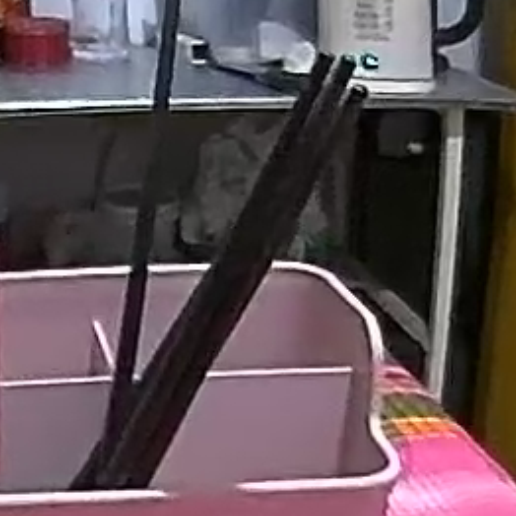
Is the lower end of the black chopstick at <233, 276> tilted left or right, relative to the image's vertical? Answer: left
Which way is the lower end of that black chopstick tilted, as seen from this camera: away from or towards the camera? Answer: away
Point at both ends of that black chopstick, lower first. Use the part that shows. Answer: <111, 491> and <349, 60>
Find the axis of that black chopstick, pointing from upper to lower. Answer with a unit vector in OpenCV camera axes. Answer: [-0.47, 0.82, 0.32]
